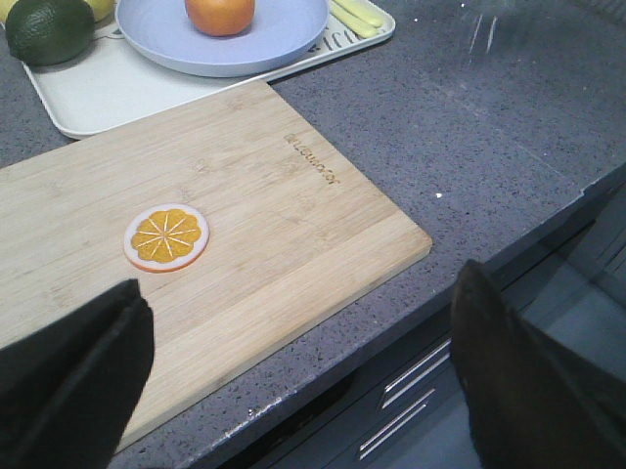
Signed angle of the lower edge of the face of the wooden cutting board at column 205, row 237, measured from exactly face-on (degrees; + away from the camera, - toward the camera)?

-37

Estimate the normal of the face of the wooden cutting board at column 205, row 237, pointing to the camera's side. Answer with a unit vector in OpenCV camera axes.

(0.05, -0.61, -0.79)

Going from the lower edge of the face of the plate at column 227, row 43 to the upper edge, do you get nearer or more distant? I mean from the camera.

More distant

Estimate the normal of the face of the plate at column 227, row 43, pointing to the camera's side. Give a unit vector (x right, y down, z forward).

(0.03, -0.61, -0.79)

